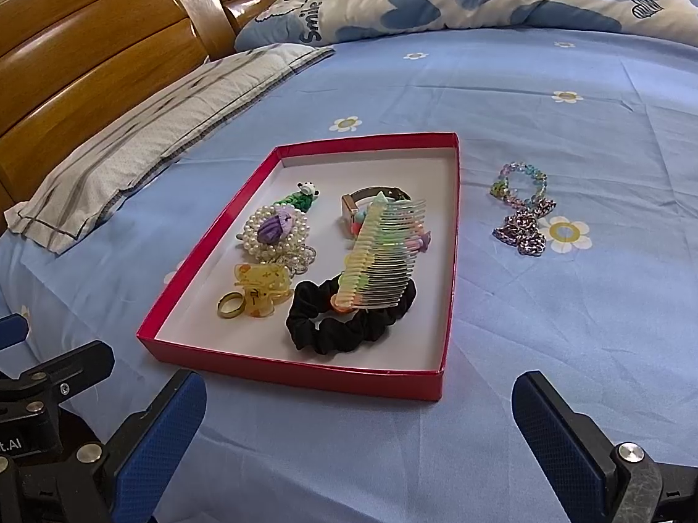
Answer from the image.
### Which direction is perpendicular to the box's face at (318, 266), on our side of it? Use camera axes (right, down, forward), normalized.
(-0.21, -0.73, -0.65)

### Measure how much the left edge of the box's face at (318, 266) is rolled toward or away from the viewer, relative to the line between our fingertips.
11° away

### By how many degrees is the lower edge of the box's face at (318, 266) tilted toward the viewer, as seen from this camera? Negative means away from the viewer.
49

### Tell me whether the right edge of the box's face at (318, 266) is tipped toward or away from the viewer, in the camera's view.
Toward

